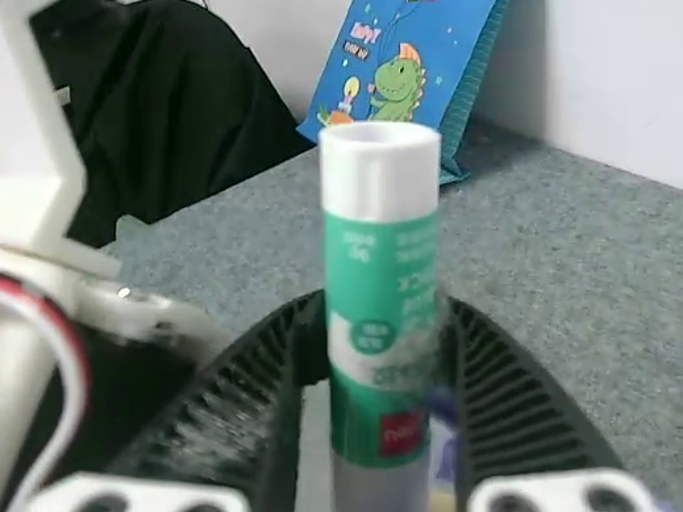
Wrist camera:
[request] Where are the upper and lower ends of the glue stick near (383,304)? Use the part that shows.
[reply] (387,122) and (377,511)
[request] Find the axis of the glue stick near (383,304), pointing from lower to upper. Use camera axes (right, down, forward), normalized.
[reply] x=-0.01, y=-0.87, z=-0.50
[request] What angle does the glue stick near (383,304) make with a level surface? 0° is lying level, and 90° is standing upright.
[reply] 75 deg
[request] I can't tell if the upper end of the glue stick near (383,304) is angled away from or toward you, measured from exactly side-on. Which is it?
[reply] toward
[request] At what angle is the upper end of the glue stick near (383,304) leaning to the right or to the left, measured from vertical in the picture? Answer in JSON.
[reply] {"direction": "right", "degrees": 1}
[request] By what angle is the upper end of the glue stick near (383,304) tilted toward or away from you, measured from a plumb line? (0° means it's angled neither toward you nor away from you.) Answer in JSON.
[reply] {"direction": "away", "degrees": 7}
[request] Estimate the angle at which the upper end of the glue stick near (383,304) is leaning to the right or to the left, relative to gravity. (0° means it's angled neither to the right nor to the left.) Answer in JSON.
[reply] {"direction": "right", "degrees": 13}
